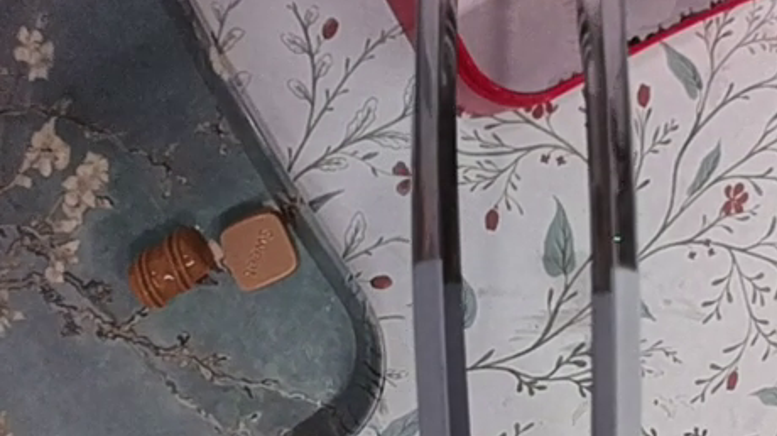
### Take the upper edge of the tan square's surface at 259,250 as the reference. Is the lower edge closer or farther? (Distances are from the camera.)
Farther.

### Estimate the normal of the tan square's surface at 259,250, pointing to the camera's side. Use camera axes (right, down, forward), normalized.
[0.07, 0.14, -0.99]

